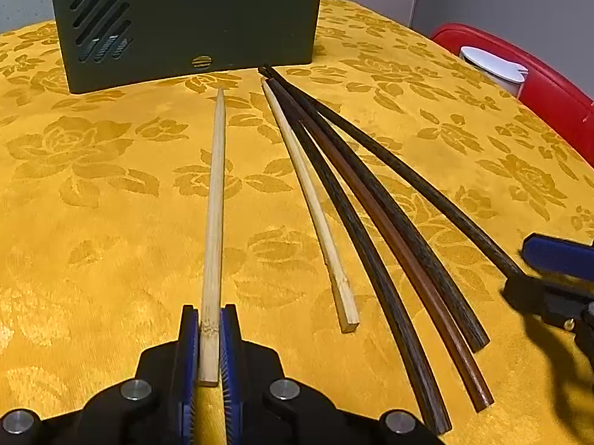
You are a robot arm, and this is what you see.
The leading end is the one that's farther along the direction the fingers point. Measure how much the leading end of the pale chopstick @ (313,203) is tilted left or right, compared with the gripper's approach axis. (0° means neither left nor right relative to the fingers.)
2 degrees left.
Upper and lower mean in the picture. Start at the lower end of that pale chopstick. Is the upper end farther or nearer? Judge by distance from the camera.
Farther.
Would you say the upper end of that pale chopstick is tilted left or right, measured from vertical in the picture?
Left.
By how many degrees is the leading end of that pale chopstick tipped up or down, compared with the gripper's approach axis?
31 degrees up.
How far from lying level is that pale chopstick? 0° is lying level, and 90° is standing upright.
0 degrees.
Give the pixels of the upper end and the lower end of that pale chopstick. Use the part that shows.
(263,78) and (353,331)
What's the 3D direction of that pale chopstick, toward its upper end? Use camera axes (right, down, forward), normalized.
x=-0.21, y=-0.72, z=0.67
